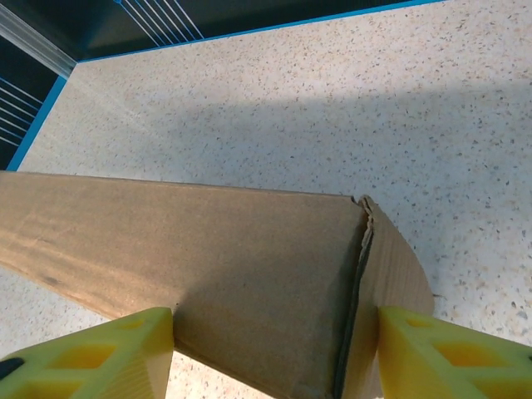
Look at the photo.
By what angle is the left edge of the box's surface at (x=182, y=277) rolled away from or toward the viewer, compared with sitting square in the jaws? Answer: Away from the viewer by 28 deg.
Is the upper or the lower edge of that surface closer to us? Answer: The lower edge.
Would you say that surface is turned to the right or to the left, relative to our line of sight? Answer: To the left.
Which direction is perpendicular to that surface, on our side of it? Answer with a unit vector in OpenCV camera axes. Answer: x=-0.48, y=-0.45, z=-0.75
